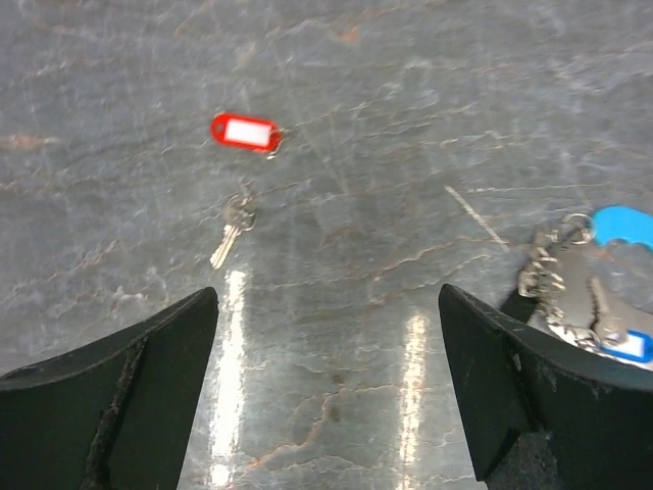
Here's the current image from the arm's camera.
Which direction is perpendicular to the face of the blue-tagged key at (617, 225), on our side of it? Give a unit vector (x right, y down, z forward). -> x=0.08, y=-0.06, z=-0.99
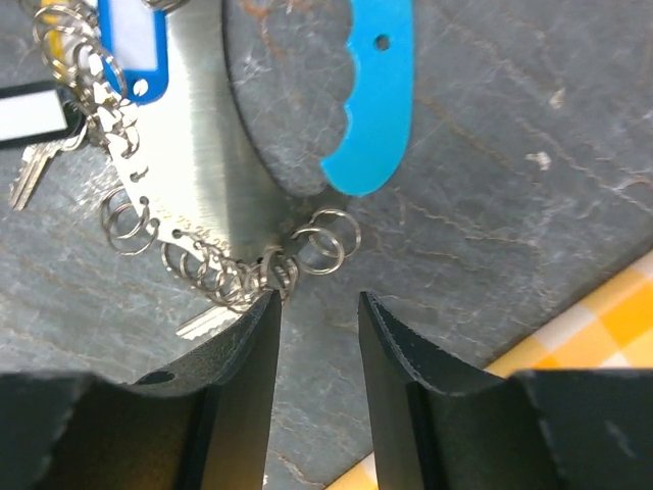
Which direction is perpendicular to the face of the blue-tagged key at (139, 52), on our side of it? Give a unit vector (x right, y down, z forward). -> x=0.07, y=0.25, z=-0.97
